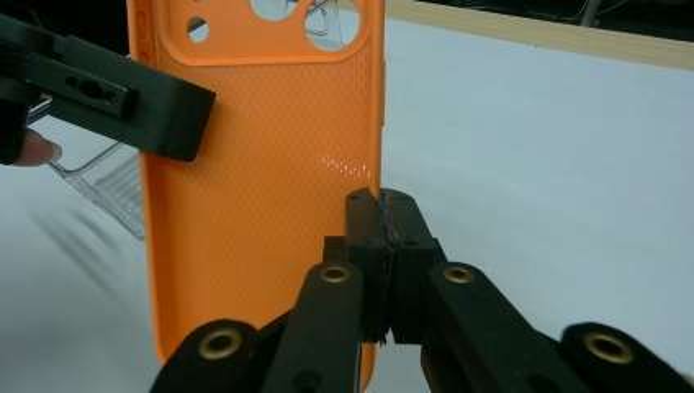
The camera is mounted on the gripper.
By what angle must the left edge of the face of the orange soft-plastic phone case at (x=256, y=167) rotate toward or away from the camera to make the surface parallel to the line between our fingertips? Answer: Turn it 6° toward the camera
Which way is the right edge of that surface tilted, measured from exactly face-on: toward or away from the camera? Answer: Toward
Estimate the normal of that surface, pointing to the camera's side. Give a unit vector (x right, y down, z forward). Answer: x=-0.09, y=0.10, z=-0.99
